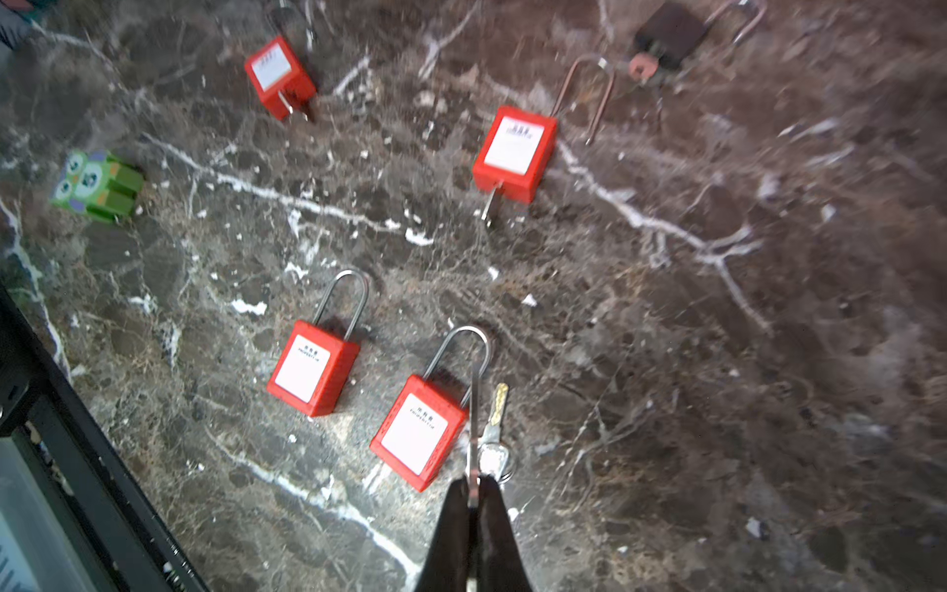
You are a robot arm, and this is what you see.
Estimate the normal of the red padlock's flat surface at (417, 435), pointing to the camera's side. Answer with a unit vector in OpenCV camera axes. (-0.19, -0.23, -0.95)
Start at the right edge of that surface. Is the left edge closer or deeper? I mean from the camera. Deeper
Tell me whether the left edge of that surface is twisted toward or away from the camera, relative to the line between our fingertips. Away from the camera
